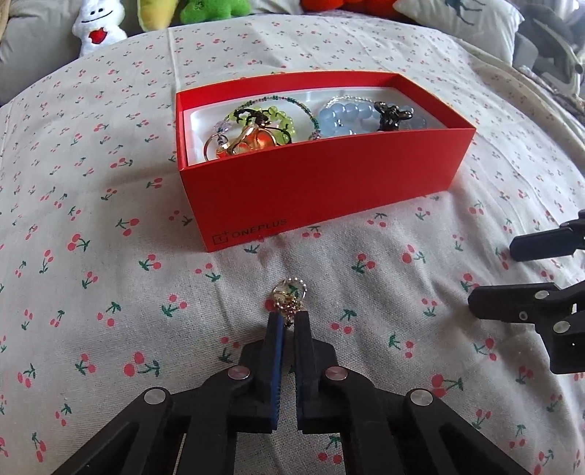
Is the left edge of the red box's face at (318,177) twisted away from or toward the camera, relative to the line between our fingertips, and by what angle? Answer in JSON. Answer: {"direction": "toward", "degrees": 20}
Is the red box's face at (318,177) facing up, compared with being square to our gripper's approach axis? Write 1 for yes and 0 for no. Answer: 0
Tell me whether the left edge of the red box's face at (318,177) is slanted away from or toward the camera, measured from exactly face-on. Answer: Toward.
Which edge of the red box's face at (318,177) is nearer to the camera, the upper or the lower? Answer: Upper.
